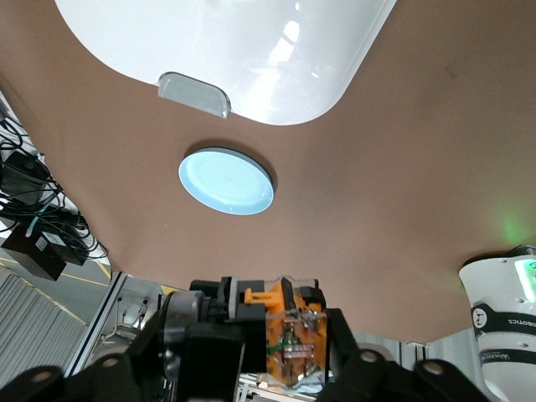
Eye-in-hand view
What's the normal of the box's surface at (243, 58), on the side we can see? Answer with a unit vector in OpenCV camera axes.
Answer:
(-0.18, 0.77, -0.61)
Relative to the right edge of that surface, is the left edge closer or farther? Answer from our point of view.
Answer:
farther
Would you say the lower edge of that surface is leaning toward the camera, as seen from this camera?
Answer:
no
